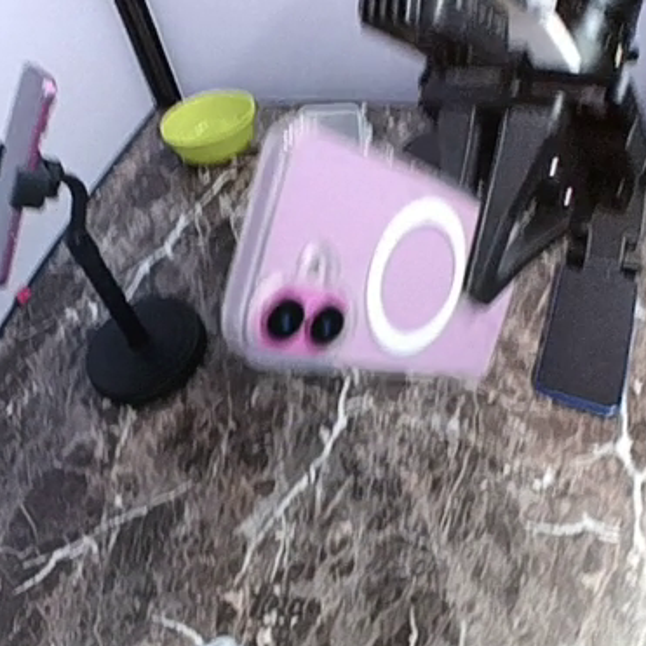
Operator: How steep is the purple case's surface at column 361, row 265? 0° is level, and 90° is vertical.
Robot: 73°
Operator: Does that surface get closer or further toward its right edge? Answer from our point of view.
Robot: further
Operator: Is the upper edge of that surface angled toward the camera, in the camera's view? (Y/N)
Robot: Y
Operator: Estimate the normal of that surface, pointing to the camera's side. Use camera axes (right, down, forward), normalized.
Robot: x=0.65, y=0.26, z=-0.71
